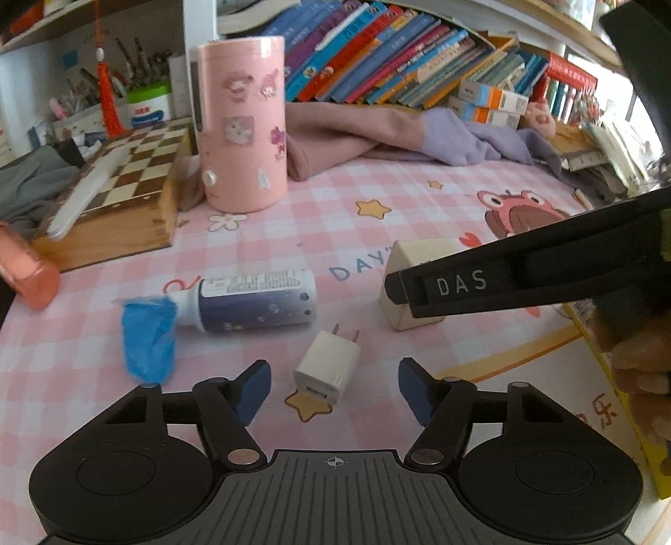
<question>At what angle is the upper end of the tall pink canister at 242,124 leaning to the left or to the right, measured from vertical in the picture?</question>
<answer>right by 1°</answer>
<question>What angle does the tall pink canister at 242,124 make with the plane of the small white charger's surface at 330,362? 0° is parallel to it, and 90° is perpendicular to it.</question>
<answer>86°</answer>
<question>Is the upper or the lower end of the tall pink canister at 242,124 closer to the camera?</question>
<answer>upper</answer>
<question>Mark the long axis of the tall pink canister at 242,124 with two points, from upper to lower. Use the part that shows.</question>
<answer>246,37 and 244,212</answer>
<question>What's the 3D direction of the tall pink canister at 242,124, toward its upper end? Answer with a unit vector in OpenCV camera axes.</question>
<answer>x=0.13, y=-0.73, z=-0.67</answer>
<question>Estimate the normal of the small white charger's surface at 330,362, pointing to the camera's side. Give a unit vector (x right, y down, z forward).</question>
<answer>x=0.10, y=-0.70, z=-0.71</answer>
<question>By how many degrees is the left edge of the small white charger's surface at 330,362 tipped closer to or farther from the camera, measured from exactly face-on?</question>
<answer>closer by 6°</answer>
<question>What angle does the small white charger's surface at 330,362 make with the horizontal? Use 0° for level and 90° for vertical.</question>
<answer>3°</answer>
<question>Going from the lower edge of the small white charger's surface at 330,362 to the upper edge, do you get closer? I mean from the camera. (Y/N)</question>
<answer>N</answer>
